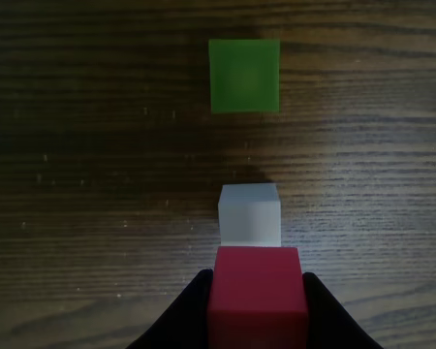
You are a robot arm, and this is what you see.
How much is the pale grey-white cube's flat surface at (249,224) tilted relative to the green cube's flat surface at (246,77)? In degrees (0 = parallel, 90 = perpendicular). 8°
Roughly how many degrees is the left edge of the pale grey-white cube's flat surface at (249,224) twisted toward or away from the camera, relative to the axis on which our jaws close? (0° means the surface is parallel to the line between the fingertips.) Toward the camera by 6°
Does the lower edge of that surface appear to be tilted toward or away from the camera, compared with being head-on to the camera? Away from the camera
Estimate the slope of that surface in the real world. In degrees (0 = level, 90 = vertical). 8°
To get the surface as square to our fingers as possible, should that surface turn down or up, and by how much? Turn it down by 20°
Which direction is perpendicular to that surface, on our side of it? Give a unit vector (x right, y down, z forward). [-0.08, 0.12, -0.99]
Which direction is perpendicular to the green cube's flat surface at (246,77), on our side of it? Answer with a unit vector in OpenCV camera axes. [-0.09, 0.26, -0.96]
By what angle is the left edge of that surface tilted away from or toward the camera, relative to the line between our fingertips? Toward the camera by 5°
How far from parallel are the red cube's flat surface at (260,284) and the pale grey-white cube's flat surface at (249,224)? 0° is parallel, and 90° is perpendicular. 69°
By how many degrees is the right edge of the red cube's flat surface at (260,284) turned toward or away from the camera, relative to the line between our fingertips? Away from the camera by 2°
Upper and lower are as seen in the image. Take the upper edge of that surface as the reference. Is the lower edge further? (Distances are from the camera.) No
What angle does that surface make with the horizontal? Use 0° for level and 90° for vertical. 76°
